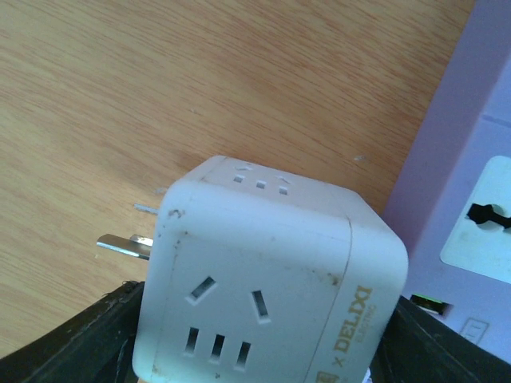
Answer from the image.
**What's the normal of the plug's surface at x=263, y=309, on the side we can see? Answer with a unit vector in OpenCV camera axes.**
[-0.07, 0.18, -0.98]

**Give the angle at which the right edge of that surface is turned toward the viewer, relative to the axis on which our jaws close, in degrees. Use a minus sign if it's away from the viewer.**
4

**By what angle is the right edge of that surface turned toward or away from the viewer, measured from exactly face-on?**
toward by 3 deg

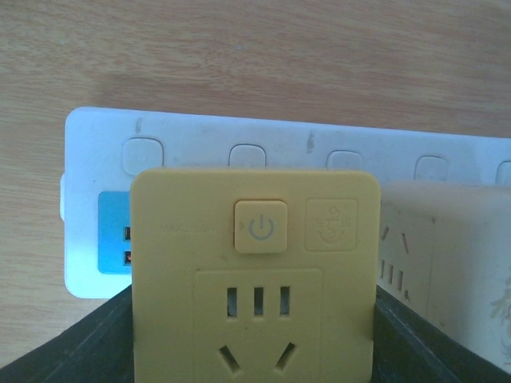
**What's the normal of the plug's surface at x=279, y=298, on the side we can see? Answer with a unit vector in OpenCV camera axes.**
[0.08, 0.06, -1.00]

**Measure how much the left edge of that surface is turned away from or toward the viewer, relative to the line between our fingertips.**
toward by 5 deg

